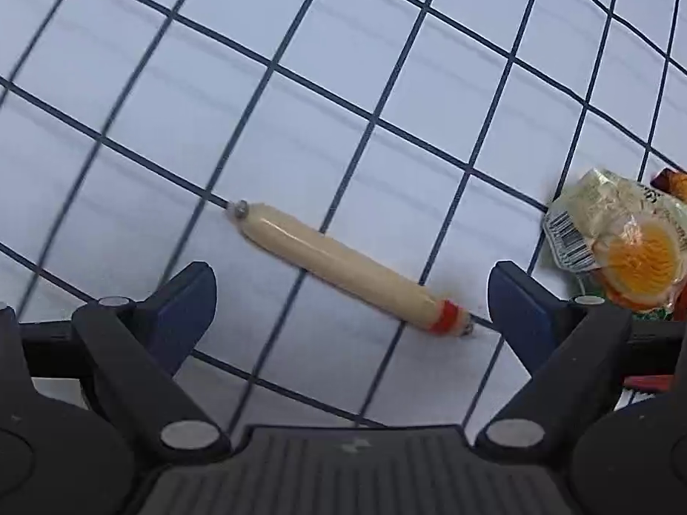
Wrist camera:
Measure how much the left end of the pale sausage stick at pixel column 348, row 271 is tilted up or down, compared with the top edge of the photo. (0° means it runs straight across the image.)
Up by 28 degrees.
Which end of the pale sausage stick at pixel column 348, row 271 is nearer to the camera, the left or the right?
Left.
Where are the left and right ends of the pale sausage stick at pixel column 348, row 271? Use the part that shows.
column 229, row 204 and column 469, row 333
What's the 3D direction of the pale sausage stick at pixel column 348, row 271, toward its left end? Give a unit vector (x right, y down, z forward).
x=-0.86, y=-0.47, z=-0.22
